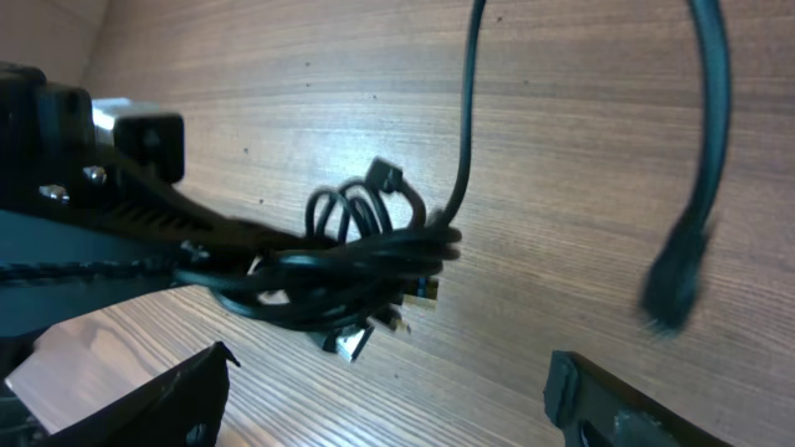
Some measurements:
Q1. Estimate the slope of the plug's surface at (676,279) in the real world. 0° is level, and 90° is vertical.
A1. 0°.

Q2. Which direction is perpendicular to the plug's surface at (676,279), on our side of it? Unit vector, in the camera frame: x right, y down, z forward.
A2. (-0.47, -0.19, -0.86)

